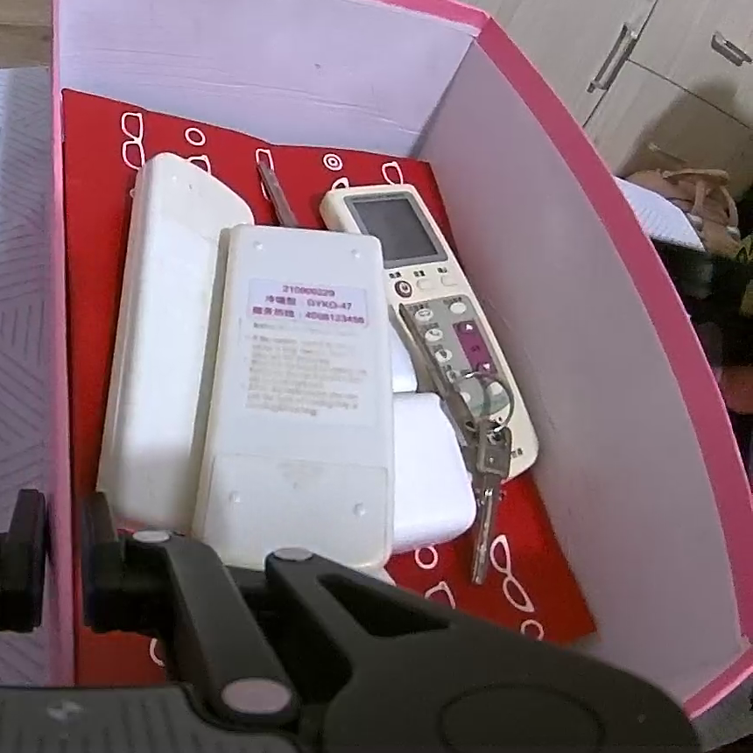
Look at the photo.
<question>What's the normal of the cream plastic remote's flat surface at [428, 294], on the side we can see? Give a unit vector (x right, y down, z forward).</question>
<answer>(0.42, -0.45, -0.78)</answer>
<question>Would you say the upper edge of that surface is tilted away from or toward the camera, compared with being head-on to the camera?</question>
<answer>Away from the camera</answer>
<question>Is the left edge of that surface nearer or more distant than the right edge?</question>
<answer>Nearer</answer>
